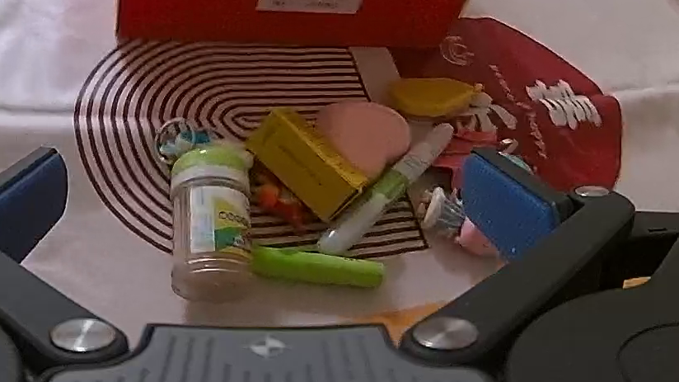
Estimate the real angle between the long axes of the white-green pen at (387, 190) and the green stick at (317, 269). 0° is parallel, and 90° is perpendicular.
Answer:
51 degrees
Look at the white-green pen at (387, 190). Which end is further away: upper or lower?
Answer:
Upper
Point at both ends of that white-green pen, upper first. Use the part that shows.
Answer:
(449, 124) and (322, 254)
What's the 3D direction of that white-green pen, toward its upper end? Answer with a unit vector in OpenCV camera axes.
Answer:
[0.60, -0.56, 0.57]
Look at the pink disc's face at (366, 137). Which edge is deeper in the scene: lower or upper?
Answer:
Upper
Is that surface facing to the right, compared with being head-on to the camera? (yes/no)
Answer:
Yes
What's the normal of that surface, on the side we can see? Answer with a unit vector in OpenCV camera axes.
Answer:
[0.29, -0.46, -0.84]
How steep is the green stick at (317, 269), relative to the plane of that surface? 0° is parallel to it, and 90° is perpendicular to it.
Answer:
1 degree
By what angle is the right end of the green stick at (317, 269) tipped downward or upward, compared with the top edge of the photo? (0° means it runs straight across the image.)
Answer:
Down by 7 degrees
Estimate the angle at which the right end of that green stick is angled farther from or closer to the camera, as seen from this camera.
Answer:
Farther by 13 degrees
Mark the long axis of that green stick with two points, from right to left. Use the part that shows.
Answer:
(384, 277) and (251, 260)
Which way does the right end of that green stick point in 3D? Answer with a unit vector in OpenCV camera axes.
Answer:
[0.96, 0.15, 0.24]
